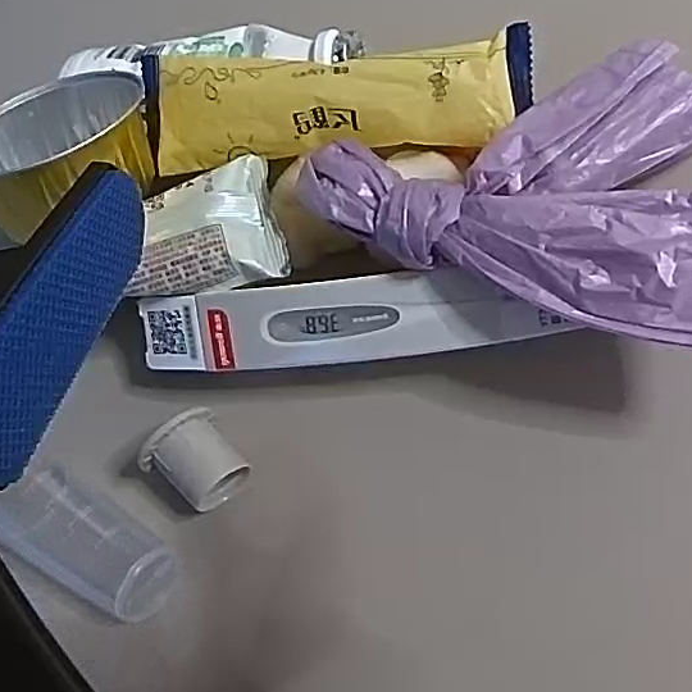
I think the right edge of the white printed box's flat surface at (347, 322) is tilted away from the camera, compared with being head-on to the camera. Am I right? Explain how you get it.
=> Normal (right, down, forward): (-0.26, 0.14, -0.96)
Result: no
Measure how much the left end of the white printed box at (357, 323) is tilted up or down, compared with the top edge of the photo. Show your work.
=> Ends: left (141, 328); right (573, 298)
Result: down by 4 degrees
